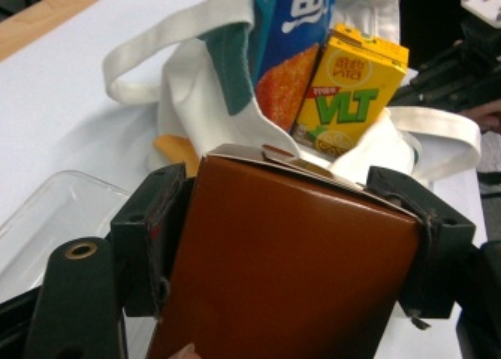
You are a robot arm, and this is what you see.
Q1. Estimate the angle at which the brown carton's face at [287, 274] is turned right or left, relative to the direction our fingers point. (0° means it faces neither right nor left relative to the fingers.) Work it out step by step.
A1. Normal (right, down, forward): x=-0.06, y=0.12, z=-0.99
Fingers: x=-0.01, y=-0.30, z=0.95
Result: left by 4 degrees

